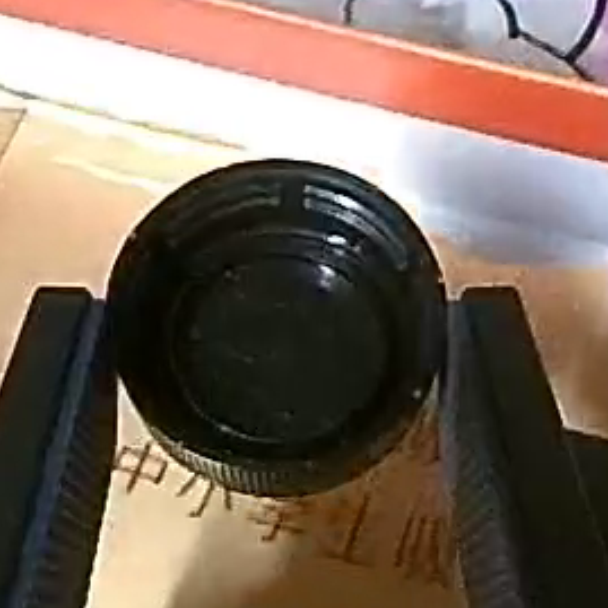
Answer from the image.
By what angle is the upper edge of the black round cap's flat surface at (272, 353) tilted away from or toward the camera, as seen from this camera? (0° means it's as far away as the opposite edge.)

6° away from the camera

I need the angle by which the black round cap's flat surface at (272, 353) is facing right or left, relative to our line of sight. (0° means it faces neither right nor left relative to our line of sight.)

2° left

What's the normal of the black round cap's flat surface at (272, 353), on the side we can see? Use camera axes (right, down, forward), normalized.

[-0.01, -0.14, -0.99]

